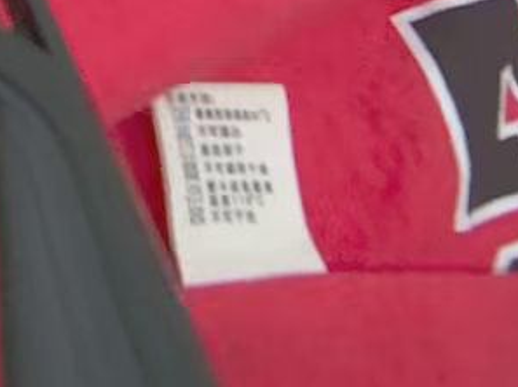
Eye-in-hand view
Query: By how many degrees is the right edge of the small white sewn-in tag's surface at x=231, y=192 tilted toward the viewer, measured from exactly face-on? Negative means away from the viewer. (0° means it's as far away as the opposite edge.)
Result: -38
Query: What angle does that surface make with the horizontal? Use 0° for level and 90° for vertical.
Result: 8°
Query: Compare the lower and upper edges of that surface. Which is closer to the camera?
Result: lower
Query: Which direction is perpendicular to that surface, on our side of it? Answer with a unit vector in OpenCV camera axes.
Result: (0.62, -0.18, -0.76)
